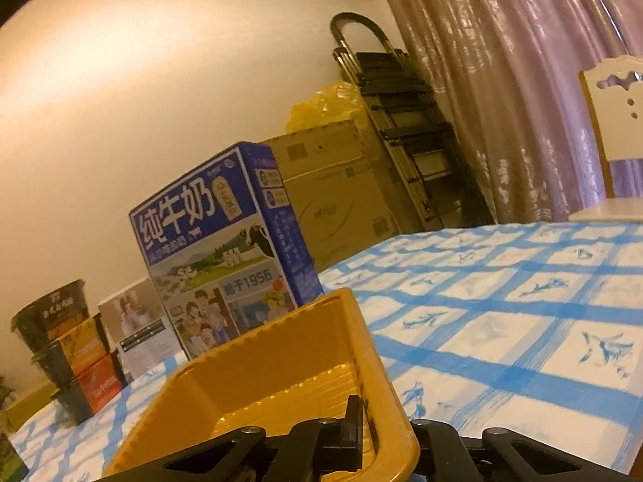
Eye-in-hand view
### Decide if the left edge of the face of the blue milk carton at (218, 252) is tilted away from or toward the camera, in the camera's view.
Away

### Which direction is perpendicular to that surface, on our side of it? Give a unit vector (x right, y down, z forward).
(-0.27, 0.16, -0.95)

